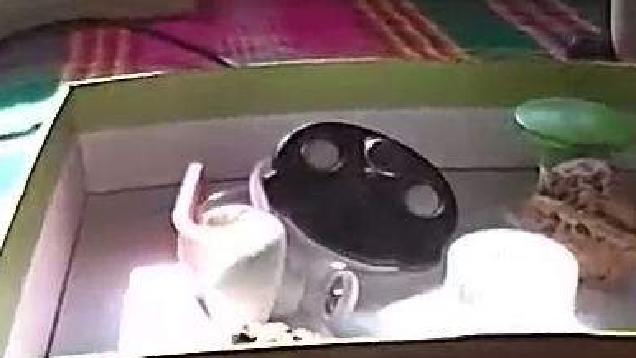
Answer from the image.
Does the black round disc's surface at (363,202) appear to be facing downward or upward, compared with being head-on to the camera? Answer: up
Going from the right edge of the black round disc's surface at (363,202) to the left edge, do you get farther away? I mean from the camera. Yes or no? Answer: no
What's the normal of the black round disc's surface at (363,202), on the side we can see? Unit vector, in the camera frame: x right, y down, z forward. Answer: [0.27, -0.60, -0.75]
